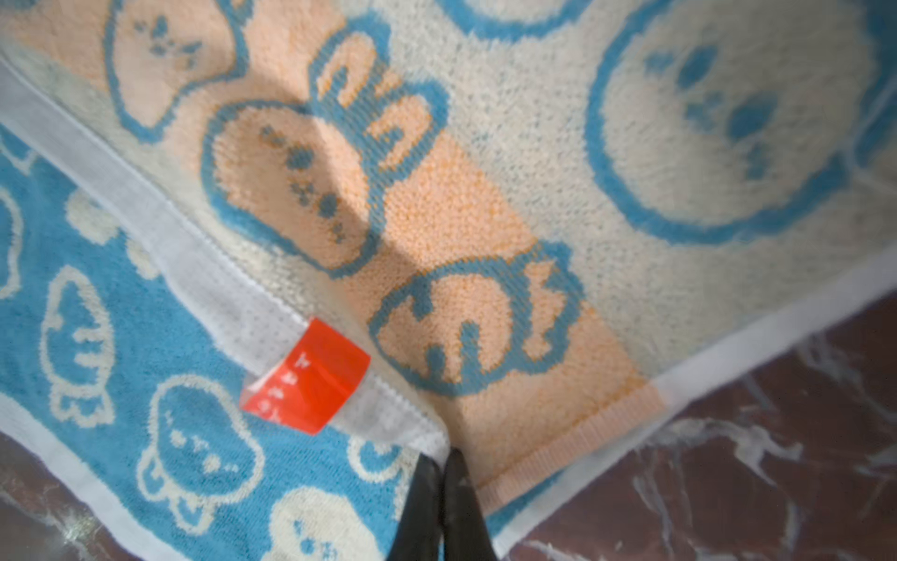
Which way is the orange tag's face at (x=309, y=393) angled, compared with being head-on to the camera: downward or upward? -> down
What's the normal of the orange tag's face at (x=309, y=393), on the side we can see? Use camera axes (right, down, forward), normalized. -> (-0.01, 0.29, -0.96)
